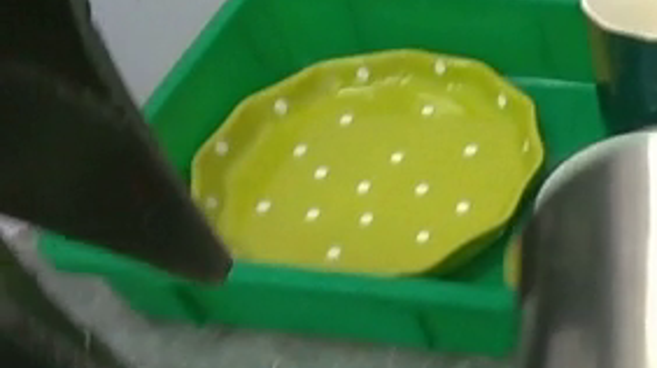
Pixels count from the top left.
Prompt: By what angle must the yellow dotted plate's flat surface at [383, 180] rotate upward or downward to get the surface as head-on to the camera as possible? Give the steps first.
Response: Normal (right, down, forward): [-0.30, -0.71, -0.64]
Result: turn it down by 48 deg

